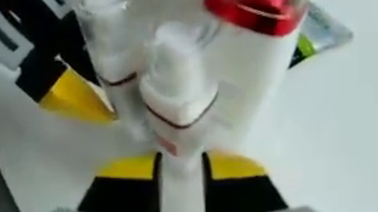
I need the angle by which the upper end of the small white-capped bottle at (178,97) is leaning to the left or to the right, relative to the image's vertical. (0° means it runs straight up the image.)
4 degrees to the left

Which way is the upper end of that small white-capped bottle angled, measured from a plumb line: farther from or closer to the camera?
farther from the camera

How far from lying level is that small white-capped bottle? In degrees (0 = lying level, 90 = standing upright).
81 degrees

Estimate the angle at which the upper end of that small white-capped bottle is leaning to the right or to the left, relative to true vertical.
2 degrees to the right

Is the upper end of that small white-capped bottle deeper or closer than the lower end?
closer

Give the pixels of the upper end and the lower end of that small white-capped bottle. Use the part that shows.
(173,22) and (184,171)

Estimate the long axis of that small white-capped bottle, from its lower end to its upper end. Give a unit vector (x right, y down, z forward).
[-0.02, -0.66, -0.75]

